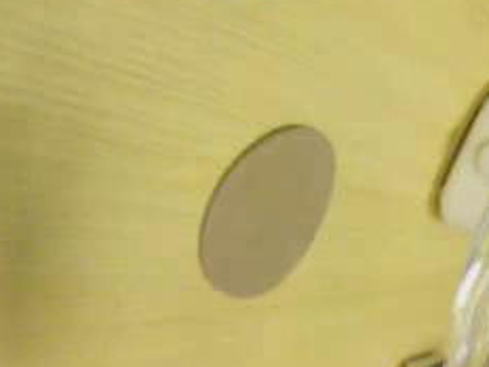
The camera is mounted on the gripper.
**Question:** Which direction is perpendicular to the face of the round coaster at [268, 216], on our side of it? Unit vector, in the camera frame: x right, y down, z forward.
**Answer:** [0.71, 0.33, -0.62]

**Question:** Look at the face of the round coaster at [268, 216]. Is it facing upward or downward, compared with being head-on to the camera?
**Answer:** downward

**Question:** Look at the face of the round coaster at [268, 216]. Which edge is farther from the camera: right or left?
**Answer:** the right edge

